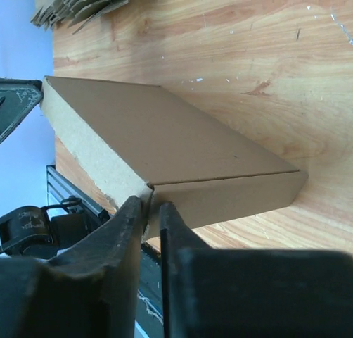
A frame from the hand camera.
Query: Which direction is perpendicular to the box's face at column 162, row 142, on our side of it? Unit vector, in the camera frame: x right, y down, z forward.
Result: [0.25, -0.87, -0.42]
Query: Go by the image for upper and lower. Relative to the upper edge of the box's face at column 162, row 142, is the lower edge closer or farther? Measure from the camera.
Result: Closer
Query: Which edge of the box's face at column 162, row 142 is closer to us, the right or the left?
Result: Left
